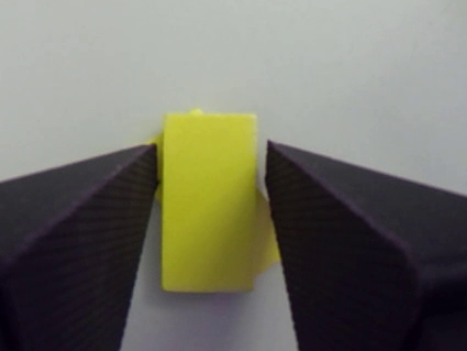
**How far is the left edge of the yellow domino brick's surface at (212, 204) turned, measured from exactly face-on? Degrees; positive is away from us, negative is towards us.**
-2

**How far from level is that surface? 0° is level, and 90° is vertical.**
6°.

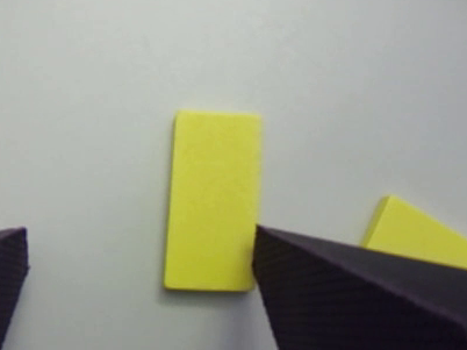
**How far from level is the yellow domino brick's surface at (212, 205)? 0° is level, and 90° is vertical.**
1°.

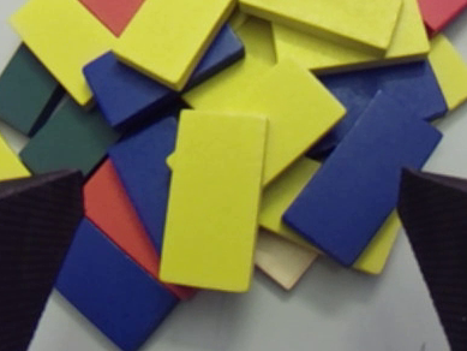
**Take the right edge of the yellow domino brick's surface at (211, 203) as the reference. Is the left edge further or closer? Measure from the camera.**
Further.

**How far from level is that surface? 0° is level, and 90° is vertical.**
6°.

